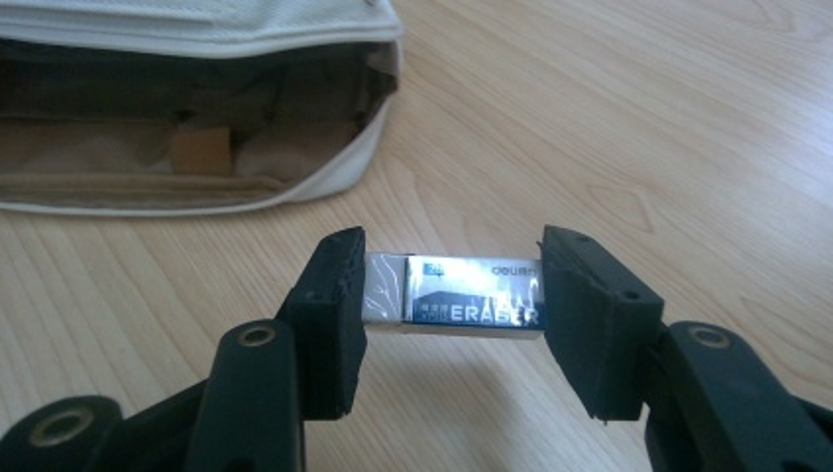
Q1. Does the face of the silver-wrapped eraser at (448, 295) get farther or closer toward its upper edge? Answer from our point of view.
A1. Farther

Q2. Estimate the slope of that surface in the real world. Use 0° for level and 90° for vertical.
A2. 14 degrees

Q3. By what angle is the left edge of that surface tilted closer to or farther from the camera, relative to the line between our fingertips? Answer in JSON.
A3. {"direction": "farther", "degrees": 5}

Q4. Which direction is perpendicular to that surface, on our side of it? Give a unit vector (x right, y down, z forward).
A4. [-0.07, -0.30, -0.95]

